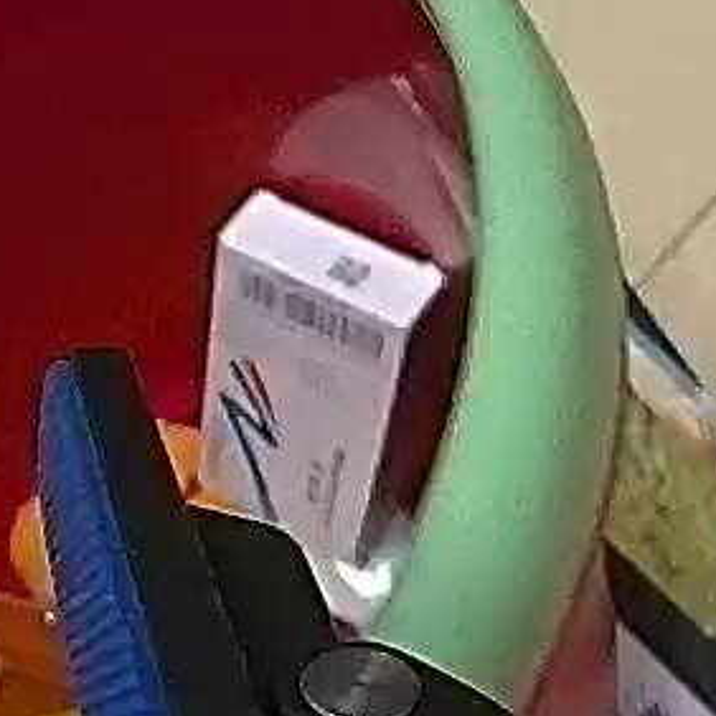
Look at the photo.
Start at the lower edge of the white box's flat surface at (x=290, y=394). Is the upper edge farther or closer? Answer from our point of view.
closer

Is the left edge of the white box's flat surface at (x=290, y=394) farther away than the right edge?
yes

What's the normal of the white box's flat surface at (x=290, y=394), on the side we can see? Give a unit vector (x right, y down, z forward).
(-0.48, 0.58, -0.66)

